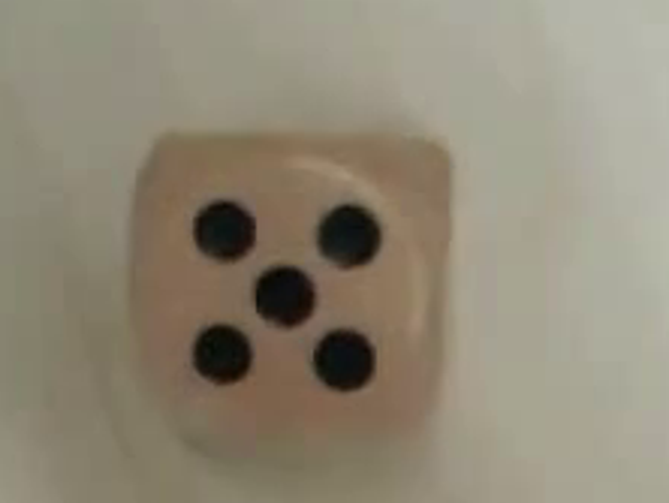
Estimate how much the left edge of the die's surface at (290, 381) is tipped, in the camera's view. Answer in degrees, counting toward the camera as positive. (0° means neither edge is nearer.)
-6
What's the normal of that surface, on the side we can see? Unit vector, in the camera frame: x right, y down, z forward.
x=-0.07, y=0.03, z=-1.00
